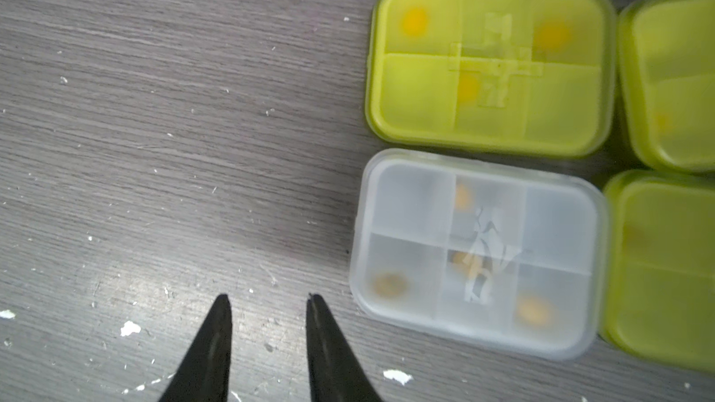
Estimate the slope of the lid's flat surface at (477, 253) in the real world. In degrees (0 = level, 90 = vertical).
6 degrees
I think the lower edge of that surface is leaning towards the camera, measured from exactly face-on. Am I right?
no
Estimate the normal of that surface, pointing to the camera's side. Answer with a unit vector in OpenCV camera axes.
(0.04, 0.10, -0.99)
